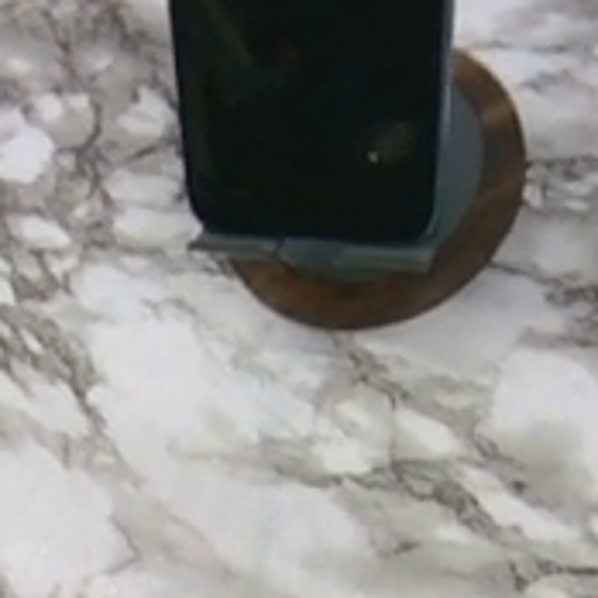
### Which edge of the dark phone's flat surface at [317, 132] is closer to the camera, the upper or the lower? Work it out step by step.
Normal (right, down, forward): [-0.29, 0.49, -0.82]
Result: The upper edge.

